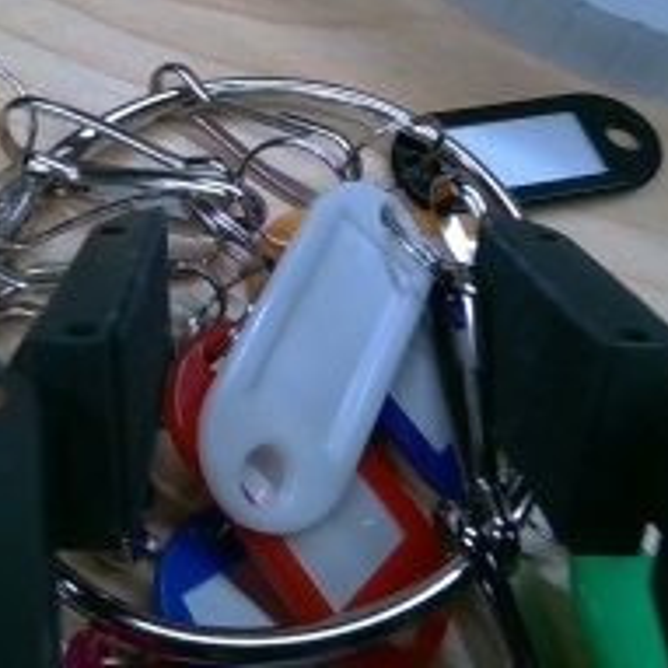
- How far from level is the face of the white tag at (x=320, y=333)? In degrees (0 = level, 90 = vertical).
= 4 degrees
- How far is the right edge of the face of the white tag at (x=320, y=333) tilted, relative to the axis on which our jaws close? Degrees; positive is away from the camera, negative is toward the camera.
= 6
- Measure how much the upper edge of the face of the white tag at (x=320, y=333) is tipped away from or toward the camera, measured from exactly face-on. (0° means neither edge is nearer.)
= Away by 19 degrees
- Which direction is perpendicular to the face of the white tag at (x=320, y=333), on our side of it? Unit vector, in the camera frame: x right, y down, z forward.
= x=0.20, y=-0.32, z=-0.93
